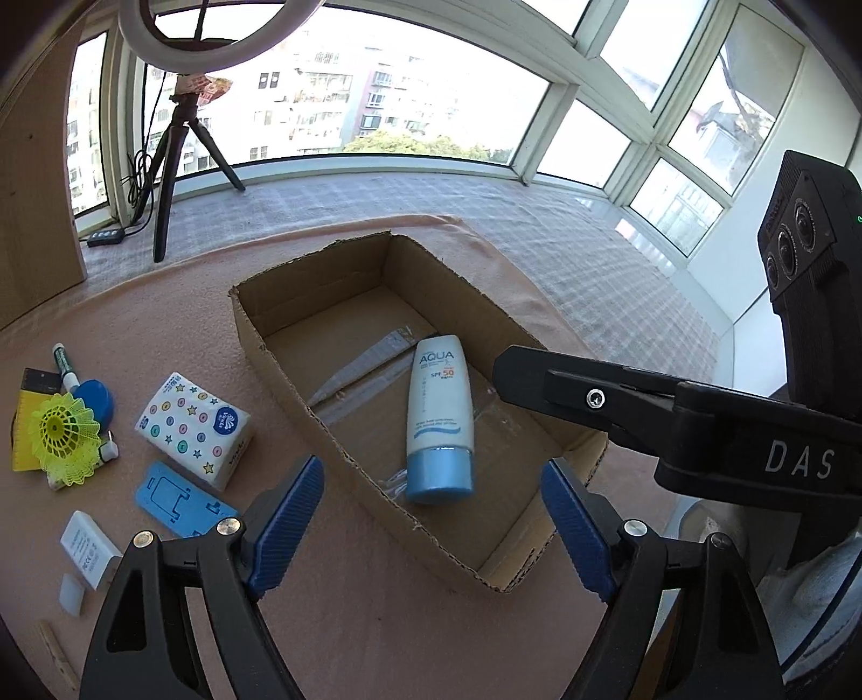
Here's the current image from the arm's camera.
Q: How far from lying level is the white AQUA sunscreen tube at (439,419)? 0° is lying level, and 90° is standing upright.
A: 6 degrees
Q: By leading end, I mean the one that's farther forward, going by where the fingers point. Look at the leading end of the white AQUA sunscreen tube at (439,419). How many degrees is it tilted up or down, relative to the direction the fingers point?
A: up by 30 degrees
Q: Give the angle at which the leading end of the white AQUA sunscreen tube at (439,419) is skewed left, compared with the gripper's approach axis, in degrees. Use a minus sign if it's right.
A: -1
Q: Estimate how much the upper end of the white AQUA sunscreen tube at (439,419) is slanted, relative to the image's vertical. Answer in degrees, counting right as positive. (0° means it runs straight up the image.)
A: 0
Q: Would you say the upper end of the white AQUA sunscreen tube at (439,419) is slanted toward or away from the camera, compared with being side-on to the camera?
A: away from the camera
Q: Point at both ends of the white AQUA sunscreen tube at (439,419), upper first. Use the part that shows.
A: (438,335) and (439,503)
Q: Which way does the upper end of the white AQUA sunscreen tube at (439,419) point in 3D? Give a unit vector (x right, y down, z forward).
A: (0.01, -0.67, 0.74)
